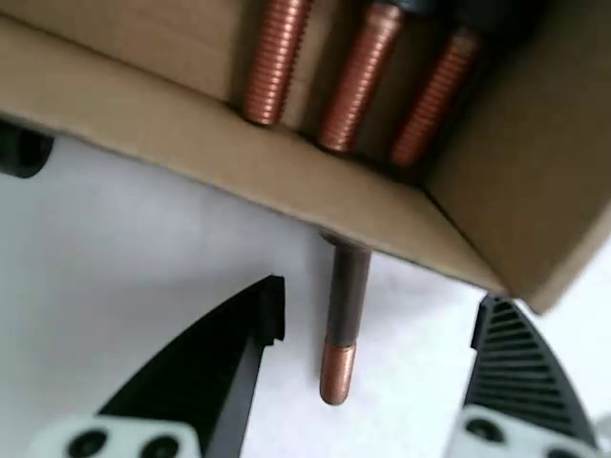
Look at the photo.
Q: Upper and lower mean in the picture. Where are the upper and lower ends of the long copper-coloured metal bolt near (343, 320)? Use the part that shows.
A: (354, 242) and (332, 404)
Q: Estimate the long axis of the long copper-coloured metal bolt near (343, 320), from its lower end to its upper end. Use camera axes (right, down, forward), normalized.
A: x=0.08, y=-0.91, z=-0.41
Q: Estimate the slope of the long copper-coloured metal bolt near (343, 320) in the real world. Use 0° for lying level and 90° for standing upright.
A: 0°
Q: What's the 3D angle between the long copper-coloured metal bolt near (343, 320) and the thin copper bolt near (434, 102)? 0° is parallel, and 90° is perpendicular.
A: 20°
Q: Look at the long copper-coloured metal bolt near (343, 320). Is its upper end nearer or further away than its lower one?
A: nearer
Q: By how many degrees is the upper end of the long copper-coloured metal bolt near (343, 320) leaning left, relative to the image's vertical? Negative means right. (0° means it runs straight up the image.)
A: -8
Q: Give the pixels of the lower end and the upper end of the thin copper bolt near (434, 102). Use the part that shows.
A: (398, 166) and (474, 31)
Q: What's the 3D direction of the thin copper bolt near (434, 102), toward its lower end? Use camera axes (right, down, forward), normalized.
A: x=-0.41, y=0.82, z=0.40
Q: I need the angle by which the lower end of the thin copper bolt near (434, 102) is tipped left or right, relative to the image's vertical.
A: 29° left
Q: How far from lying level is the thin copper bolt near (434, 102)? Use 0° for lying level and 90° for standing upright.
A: 1°
